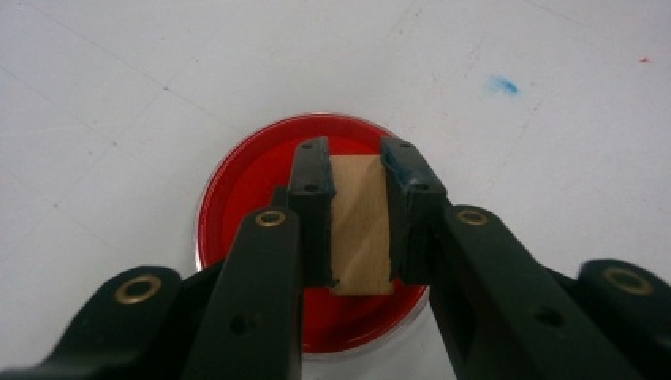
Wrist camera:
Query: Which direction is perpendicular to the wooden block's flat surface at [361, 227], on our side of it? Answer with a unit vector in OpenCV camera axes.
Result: (-0.03, -0.20, -0.98)
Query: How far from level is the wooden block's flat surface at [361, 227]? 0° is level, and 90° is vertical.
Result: 7 degrees
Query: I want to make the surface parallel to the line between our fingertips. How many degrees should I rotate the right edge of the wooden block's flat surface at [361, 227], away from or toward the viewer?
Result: turn it 1 degree away from the viewer
